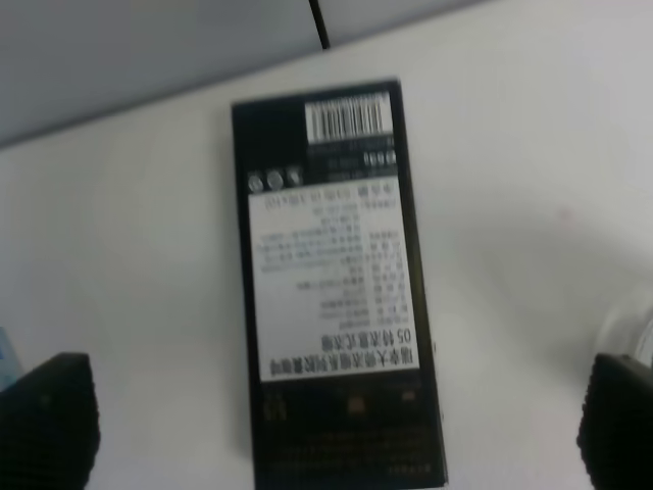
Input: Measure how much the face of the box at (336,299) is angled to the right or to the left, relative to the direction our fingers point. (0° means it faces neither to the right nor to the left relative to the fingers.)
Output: 12° to the left
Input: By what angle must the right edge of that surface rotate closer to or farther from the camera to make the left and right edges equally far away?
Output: turn it 8° farther from the camera
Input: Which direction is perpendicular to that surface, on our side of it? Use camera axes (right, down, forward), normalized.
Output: (-0.15, -0.16, -0.98)
